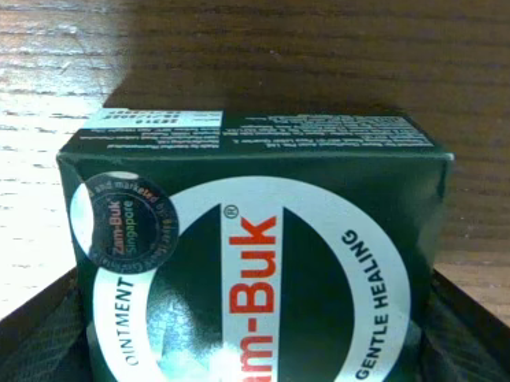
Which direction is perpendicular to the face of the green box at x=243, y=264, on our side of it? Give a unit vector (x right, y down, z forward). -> (0.04, 0.38, -0.93)
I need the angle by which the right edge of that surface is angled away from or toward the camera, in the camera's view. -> 1° away from the camera
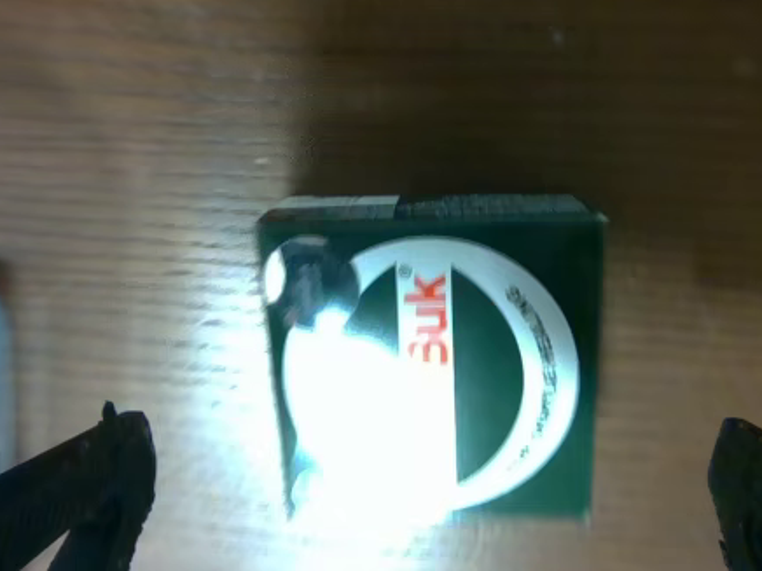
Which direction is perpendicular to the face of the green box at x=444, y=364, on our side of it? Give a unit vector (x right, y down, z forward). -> (-0.15, 0.32, -0.94)
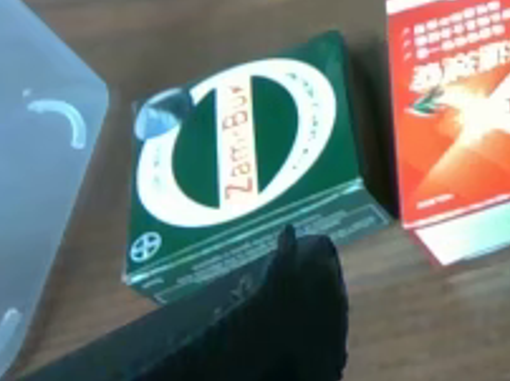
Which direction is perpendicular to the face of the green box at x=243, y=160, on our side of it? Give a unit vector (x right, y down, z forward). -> (-0.48, -0.50, -0.72)
